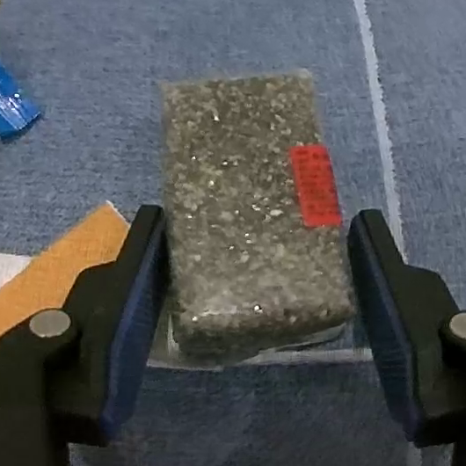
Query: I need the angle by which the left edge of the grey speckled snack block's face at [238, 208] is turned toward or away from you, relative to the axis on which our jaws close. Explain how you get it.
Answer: Normal (right, down, forward): [-0.02, -0.36, -0.93]
Line between the fingertips: [1.00, 0.01, -0.04]
Result: Toward by 1 degree.
